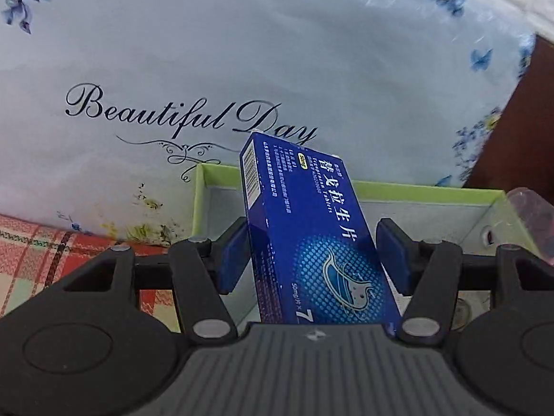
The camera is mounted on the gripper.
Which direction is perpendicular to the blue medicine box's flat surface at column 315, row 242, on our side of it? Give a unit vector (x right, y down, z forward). (0.37, -0.60, -0.71)
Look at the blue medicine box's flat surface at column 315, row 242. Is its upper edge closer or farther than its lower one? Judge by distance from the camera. farther
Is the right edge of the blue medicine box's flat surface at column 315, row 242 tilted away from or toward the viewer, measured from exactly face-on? away from the viewer
